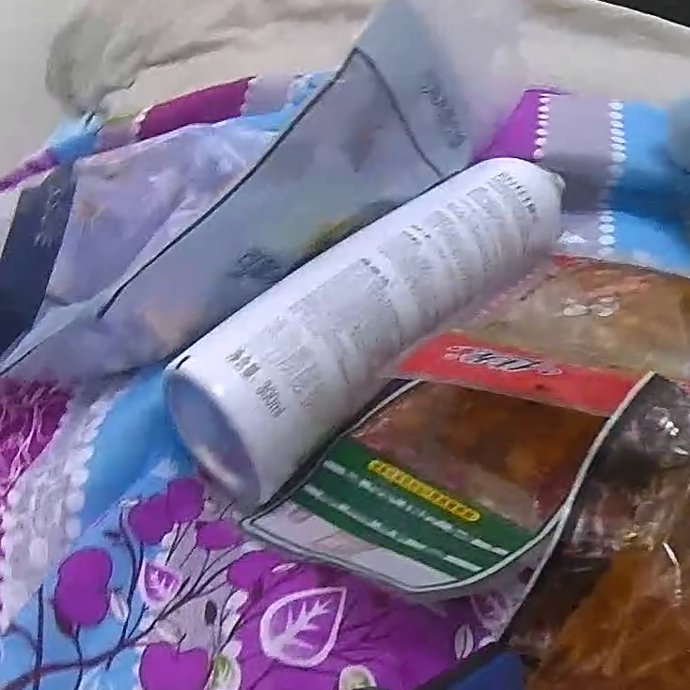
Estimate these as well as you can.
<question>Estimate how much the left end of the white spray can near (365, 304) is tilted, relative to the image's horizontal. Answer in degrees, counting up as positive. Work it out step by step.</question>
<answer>Ends: left (191, 454); right (557, 176)
Result: -37</answer>
